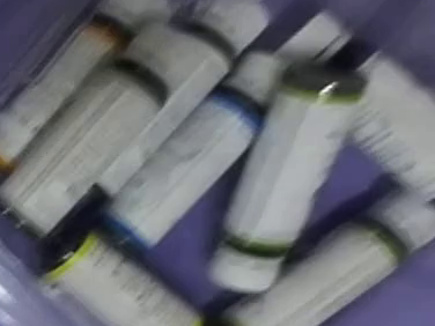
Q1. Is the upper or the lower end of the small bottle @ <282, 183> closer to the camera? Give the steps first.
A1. Ends: upper <329, 64>; lower <238, 292>
Axis, lower to upper (right, down, forward): x=0.23, y=-0.93, z=-0.27
Result: The upper end

